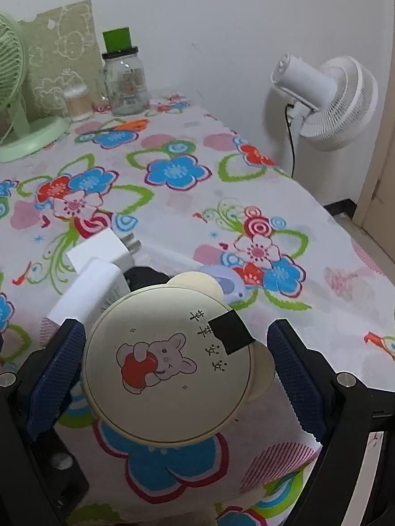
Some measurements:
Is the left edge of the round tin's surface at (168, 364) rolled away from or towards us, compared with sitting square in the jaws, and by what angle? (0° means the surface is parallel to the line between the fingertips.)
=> away from us by 5°
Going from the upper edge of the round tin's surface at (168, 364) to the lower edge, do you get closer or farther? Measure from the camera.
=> closer
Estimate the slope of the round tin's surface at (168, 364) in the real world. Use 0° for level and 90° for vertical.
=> 6°
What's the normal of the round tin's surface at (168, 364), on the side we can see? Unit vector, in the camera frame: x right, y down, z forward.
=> [-0.01, -0.56, -0.83]
